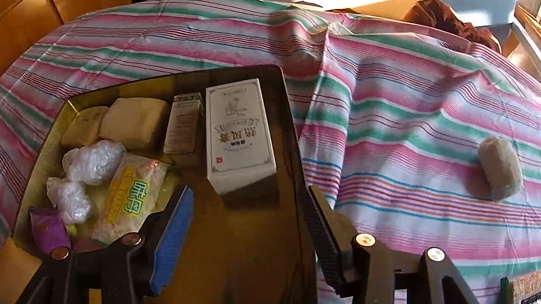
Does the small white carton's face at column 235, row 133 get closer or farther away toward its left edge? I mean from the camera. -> farther away
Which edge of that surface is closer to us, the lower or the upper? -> the lower edge
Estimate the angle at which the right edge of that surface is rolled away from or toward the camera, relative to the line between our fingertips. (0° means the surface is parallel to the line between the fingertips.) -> 10 degrees toward the camera
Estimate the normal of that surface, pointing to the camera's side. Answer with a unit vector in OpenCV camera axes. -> x=-0.09, y=-0.50, z=-0.86
